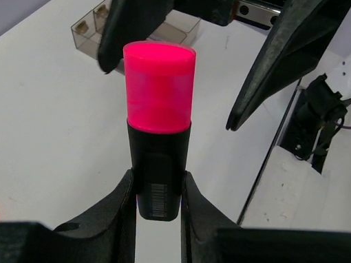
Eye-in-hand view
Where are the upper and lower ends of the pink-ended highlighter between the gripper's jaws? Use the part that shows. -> (160, 42) and (156, 220)
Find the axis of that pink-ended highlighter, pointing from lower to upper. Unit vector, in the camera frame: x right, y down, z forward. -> x=0.06, y=-0.78, z=-0.62
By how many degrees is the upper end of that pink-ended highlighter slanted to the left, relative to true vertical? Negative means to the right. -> 9
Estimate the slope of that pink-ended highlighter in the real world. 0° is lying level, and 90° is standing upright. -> 68°
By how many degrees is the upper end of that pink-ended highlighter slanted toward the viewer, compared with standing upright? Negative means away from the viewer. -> -21
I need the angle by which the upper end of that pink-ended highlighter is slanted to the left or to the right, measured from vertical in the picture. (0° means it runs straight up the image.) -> 1° right
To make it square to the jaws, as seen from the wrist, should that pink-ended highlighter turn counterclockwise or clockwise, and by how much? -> turn it 3° CCW
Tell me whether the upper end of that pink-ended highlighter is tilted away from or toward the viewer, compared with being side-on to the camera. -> toward
